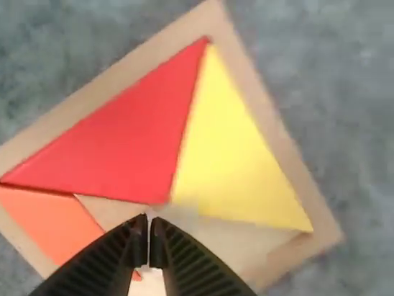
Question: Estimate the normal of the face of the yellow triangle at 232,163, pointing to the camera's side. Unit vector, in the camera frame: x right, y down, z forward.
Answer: [0.21, 0.19, -0.96]

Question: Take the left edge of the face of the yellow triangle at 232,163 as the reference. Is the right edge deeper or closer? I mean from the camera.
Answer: deeper

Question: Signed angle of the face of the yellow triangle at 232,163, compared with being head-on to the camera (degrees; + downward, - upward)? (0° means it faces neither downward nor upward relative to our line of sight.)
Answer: 14

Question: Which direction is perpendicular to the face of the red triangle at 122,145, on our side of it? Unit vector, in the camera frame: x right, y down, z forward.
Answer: [0.18, 0.16, -0.97]

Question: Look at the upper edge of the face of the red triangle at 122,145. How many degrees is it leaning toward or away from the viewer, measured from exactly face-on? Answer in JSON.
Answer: {"direction": "toward", "degrees": 9}

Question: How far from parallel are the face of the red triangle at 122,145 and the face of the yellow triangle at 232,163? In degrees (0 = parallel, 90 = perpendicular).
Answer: 2°

